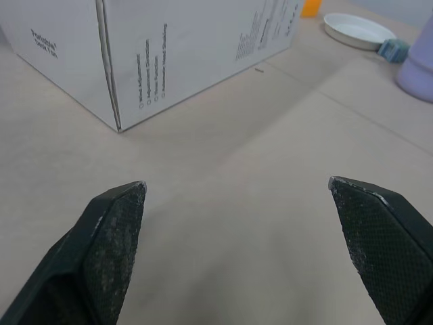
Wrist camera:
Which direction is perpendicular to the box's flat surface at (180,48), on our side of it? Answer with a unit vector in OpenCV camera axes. [0.76, 0.56, -0.33]
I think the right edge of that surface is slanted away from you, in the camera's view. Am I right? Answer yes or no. yes
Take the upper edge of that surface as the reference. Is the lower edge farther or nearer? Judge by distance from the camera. farther
